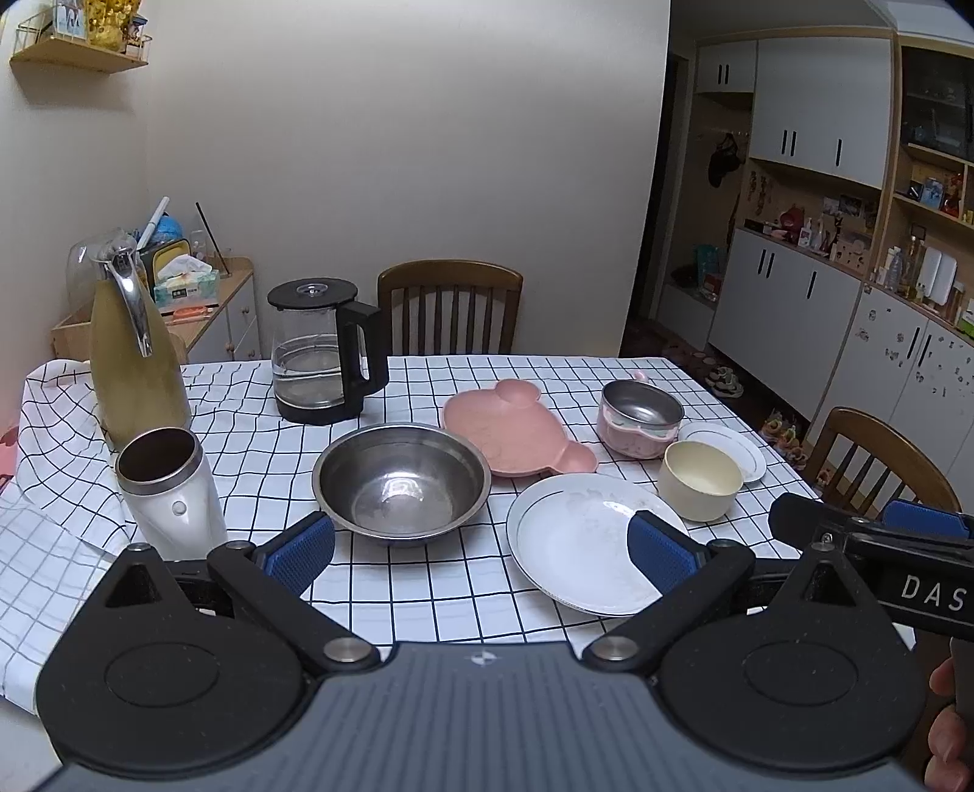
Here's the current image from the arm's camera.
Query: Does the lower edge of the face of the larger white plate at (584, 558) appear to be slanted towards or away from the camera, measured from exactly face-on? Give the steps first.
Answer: Normal (right, down, forward): [0.11, -0.86, -0.50]
Result: Towards the camera.
